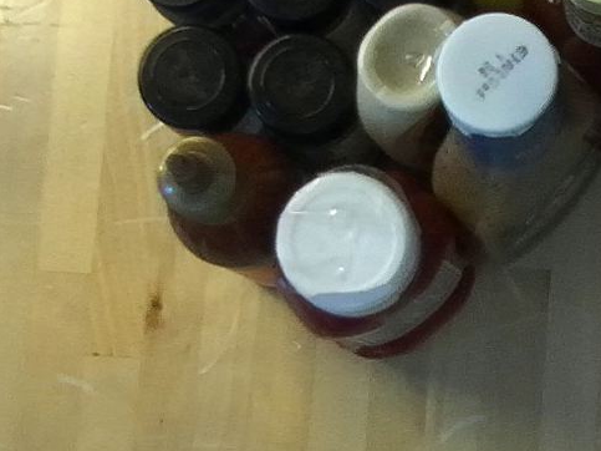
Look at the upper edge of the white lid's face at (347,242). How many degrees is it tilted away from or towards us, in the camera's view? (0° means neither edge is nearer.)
6 deg away from us
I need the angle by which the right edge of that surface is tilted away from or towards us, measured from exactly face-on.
8 deg towards us
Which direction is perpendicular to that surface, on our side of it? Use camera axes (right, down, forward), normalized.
x=-0.16, y=-0.12, z=-0.98
